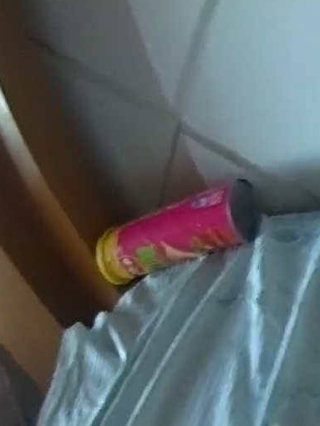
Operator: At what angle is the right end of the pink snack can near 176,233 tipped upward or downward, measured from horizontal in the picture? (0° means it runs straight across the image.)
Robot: Up by 21 degrees.
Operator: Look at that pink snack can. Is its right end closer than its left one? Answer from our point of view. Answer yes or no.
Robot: Yes.
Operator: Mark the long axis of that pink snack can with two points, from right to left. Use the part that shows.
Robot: 256,204 and 97,267
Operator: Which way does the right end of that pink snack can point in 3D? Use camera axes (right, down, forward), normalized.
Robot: (0.75, -0.26, -0.61)
